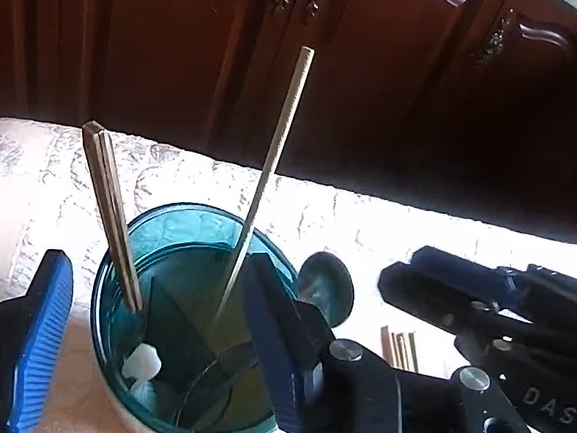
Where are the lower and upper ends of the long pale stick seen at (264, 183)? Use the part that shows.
(213, 317) and (307, 46)
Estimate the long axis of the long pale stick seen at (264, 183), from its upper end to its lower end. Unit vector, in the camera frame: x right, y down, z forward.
x=-0.33, y=0.86, z=0.39
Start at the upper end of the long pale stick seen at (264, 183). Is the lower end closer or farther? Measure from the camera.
Farther
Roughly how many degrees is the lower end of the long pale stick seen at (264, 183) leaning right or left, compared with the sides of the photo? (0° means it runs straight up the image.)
19° left
